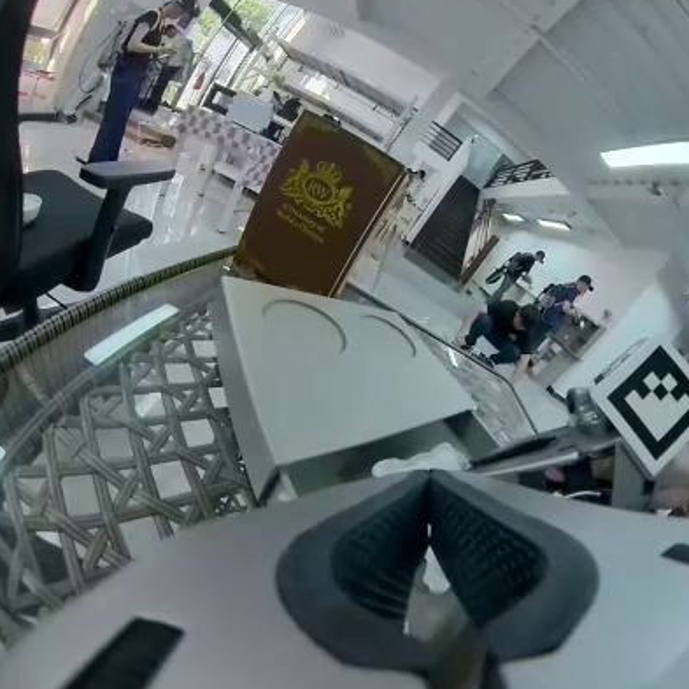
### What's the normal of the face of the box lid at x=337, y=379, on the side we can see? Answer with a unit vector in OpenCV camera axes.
x=0.45, y=-0.72, z=-0.52

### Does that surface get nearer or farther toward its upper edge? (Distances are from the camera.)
Farther.

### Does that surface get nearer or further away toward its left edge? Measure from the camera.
Nearer.

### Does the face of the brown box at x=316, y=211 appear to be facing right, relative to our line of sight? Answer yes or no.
No.

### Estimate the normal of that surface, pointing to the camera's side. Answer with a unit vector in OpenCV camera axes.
x=-0.29, y=0.41, z=-0.87

